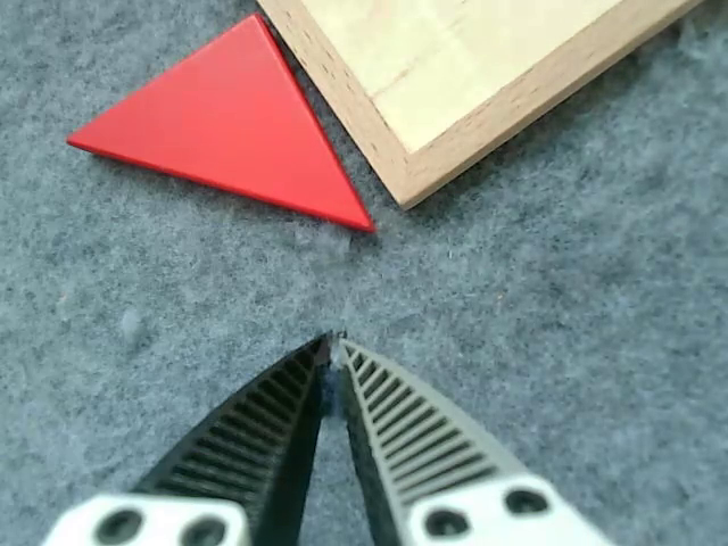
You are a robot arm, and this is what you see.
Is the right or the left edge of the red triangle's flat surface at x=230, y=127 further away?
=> the left edge
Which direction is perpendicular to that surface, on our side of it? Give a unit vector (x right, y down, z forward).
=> x=-0.21, y=-0.06, z=-0.97
